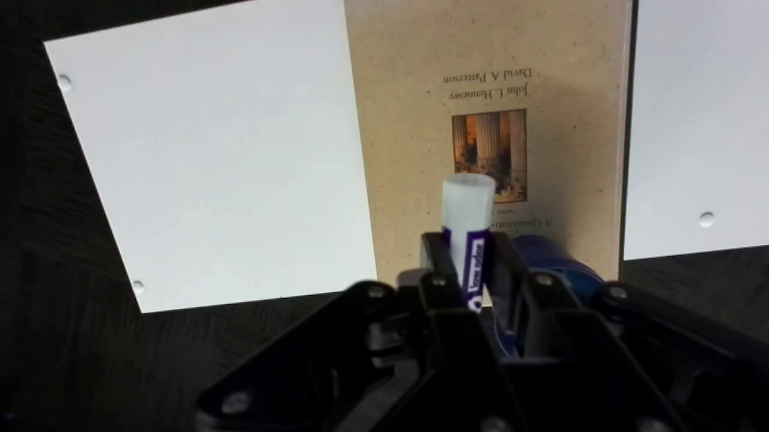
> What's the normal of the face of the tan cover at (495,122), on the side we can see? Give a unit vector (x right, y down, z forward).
[-0.10, 0.30, -0.95]
